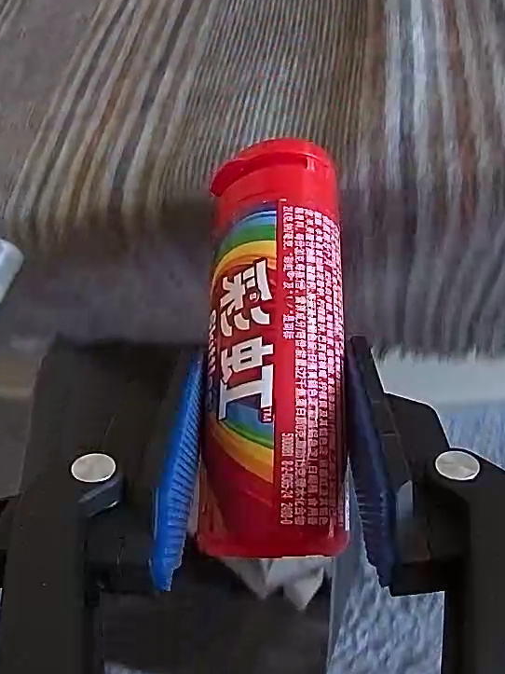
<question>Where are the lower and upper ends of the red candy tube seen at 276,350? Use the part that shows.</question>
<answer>273,559 and 277,139</answer>
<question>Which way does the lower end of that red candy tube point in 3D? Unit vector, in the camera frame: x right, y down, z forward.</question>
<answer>[-0.02, 0.96, -0.28]</answer>
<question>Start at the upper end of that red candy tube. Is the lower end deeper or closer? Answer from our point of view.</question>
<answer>Closer.</answer>
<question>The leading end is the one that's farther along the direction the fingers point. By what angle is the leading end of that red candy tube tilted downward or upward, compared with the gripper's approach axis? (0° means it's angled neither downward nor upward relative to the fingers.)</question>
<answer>47 deg up.</answer>
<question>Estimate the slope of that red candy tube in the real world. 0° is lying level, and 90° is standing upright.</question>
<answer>3 deg.</answer>
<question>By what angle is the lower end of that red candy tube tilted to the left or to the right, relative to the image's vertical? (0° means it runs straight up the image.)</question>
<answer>1 deg left.</answer>
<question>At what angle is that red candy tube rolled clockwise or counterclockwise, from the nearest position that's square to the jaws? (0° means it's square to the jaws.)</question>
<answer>1 deg CW.</answer>
